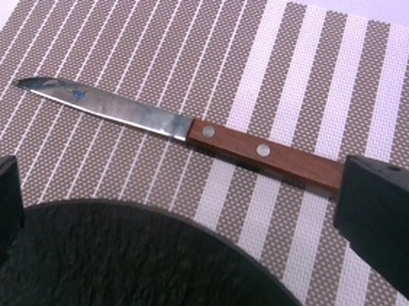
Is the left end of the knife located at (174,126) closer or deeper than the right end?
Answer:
Deeper.
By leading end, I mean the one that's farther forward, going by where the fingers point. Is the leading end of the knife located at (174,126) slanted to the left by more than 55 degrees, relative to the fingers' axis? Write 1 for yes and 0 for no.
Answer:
1
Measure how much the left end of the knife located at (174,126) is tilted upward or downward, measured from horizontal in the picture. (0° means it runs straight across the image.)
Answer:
17 degrees up.
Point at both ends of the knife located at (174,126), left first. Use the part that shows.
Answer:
(16,77) and (343,178)
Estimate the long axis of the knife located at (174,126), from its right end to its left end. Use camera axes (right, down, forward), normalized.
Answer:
x=-0.94, y=-0.31, z=0.13
